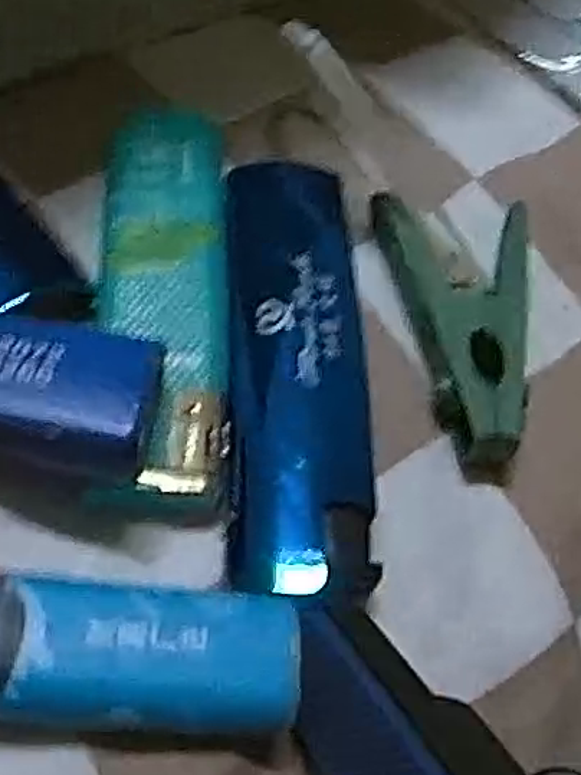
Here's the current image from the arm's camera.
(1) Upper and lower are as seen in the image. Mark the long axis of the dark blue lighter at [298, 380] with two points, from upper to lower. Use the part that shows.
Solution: [288, 160] and [292, 601]
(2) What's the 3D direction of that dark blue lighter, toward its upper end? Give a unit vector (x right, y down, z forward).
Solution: [0.00, -0.85, 0.52]
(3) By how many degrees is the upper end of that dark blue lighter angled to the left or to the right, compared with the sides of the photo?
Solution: 1 degree left
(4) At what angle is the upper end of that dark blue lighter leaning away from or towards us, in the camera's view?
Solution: 34 degrees away
